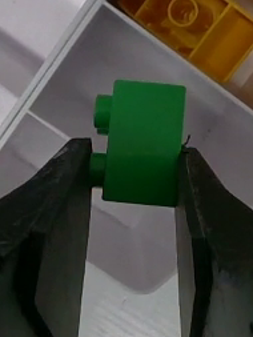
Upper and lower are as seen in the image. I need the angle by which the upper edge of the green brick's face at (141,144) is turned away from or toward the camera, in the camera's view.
Away by 6°.
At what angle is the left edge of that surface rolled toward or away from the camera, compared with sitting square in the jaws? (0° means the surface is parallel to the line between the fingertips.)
0°.
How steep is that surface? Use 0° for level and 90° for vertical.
21°.
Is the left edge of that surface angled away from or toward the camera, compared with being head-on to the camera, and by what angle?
Away by 1°.
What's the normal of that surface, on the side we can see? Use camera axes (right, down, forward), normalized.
(-0.05, -0.06, -1.00)
